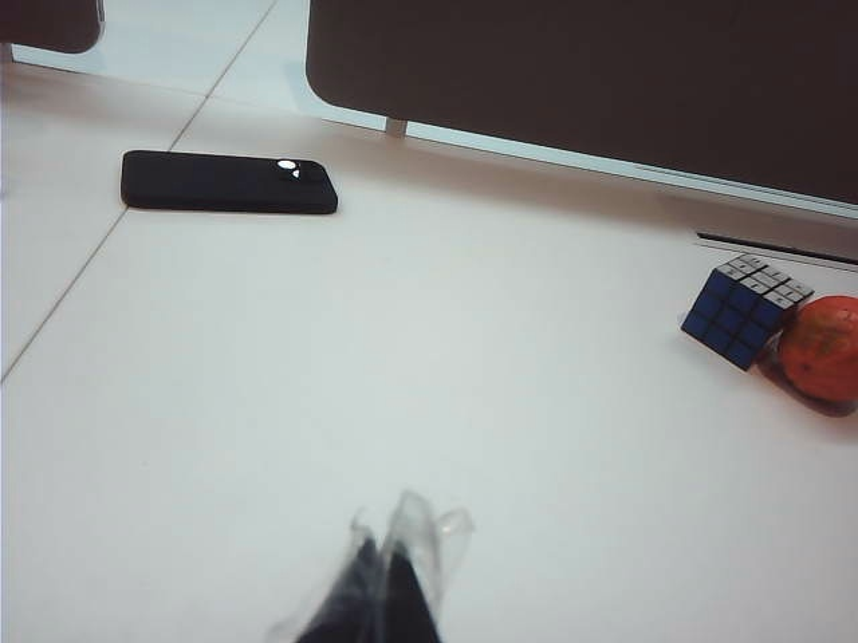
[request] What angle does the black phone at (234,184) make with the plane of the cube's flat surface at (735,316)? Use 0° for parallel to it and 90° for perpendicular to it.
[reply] 67 degrees
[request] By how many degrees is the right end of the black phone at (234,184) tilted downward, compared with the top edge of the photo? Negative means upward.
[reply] 3
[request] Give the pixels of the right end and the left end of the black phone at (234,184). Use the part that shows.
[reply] (337,189) and (120,177)
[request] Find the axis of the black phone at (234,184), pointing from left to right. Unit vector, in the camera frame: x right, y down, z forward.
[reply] [0.94, -0.03, 0.34]
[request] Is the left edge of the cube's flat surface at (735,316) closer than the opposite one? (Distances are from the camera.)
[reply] nope
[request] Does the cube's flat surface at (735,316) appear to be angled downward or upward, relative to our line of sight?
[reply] downward
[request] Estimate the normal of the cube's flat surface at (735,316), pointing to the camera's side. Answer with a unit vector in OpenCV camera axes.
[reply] [-0.75, 0.27, -0.60]
